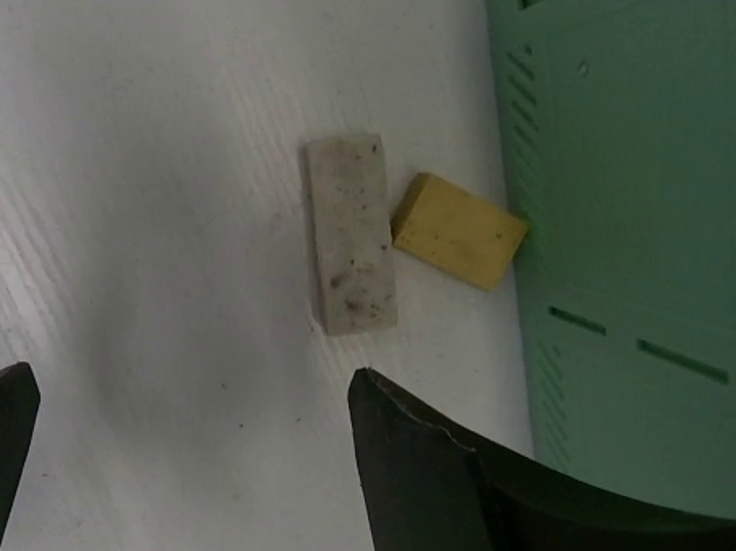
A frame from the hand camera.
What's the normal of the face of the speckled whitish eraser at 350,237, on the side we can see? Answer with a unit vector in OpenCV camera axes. [0.23, 0.16, -0.96]
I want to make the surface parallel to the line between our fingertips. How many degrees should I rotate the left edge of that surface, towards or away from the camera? 0°
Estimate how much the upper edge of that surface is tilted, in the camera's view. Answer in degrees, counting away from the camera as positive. -6
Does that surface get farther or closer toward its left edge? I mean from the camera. closer
